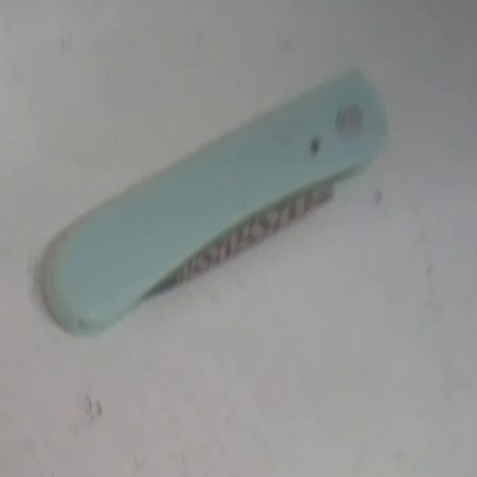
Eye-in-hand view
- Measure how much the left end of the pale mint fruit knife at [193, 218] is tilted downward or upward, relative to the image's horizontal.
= 29 degrees downward
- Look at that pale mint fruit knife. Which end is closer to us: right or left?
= the left end
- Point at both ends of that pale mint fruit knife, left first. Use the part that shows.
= [46, 301] and [384, 112]
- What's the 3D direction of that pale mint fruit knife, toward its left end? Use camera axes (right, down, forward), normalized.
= x=-0.76, y=0.35, z=-0.54
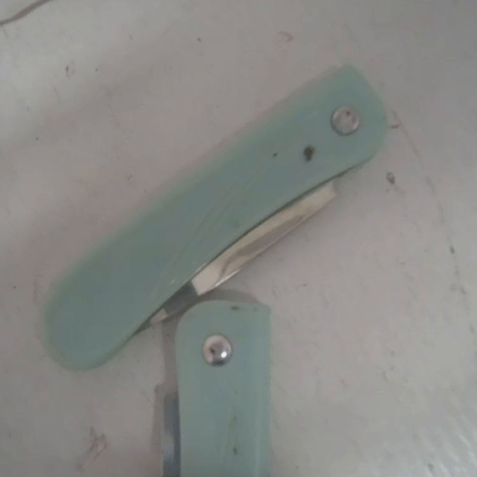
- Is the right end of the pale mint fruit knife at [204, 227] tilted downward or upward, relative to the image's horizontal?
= upward
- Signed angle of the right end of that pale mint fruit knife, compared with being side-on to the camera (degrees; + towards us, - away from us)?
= -7
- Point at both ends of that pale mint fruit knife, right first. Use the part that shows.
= [376, 94] and [47, 351]
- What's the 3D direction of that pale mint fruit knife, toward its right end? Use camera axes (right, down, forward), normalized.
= x=0.79, y=-0.59, z=0.15
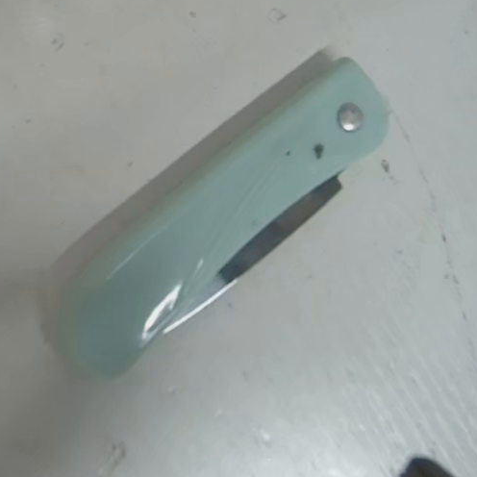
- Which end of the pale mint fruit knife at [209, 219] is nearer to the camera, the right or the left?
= the left end
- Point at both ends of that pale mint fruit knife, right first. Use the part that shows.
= [371, 80] and [56, 351]
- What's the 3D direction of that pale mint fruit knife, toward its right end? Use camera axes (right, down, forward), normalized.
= x=0.74, y=-0.63, z=0.25
